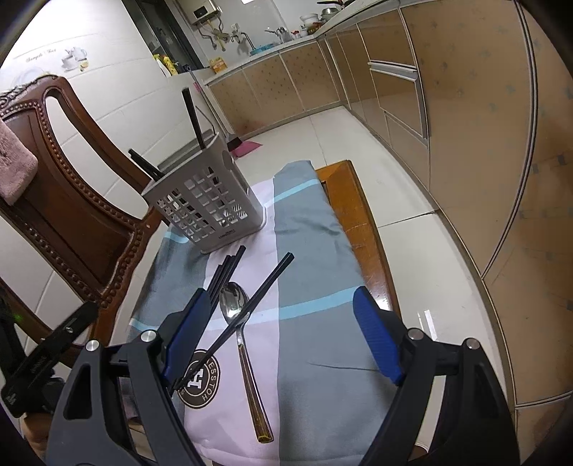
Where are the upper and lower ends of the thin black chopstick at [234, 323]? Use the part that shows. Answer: [292, 253] and [177, 390]
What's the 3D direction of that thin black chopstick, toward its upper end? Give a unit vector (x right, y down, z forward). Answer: [0.61, -0.74, 0.30]
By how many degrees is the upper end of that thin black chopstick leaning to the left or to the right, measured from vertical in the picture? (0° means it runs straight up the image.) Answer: 40 degrees right
